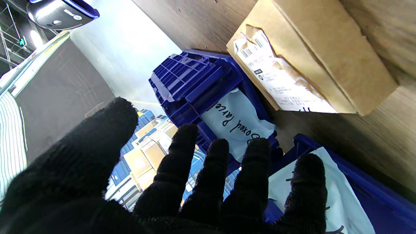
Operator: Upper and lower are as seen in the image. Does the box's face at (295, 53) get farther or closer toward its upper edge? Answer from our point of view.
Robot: Closer
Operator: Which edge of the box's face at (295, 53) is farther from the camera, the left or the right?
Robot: The left edge
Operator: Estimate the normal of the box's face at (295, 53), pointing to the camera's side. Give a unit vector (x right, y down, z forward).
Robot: x=-0.75, y=0.66, z=-0.06
